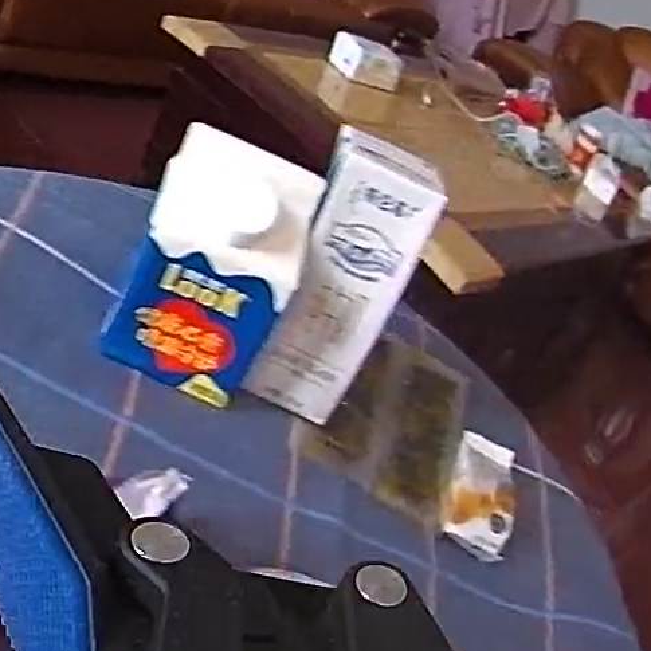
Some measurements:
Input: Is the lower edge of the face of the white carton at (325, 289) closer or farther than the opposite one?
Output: farther
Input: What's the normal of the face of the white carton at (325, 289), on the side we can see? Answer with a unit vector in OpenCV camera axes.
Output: x=-0.01, y=0.49, z=-0.87
